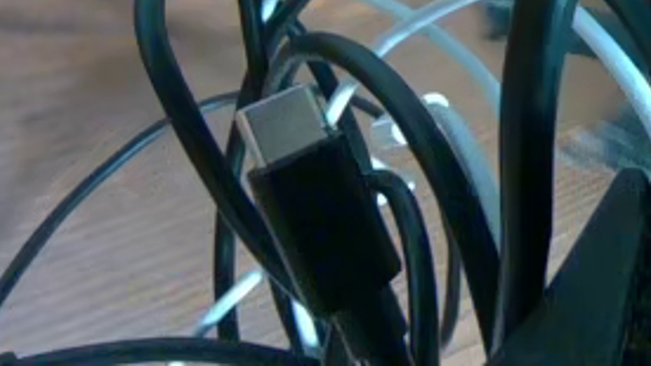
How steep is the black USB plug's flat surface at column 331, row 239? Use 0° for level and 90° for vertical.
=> 32°
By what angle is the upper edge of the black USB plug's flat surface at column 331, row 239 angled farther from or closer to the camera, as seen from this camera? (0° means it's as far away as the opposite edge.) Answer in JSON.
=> {"direction": "closer", "degrees": 26}
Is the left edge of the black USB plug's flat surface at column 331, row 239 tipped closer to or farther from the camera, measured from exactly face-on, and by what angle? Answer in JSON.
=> {"direction": "closer", "degrees": 8}
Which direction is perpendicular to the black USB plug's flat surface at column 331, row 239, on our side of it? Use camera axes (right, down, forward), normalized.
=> [0.10, 0.38, -0.92]
